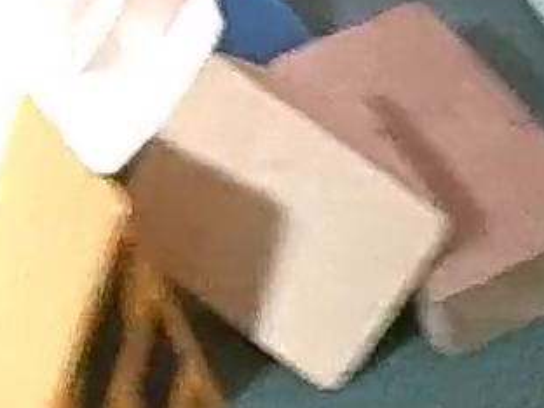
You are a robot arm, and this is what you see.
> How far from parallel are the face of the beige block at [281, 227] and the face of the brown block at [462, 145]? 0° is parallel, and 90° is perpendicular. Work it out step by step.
Normal (right, down, forward): x=-0.36, y=0.25, z=-0.90
Other normal: x=-0.26, y=-0.67, z=-0.70
Result: 57°
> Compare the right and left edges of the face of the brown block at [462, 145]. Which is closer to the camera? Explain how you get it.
Normal (right, down, forward): x=-0.26, y=-0.67, z=-0.70
Result: the right edge
